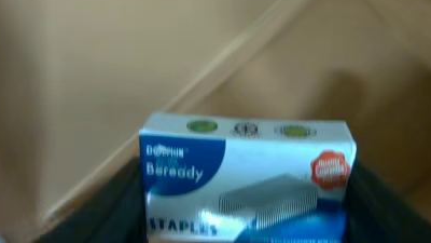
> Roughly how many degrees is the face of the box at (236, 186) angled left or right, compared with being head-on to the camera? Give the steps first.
Normal (right, down, forward): x=-0.14, y=0.38, z=-0.92
Result: 5° left
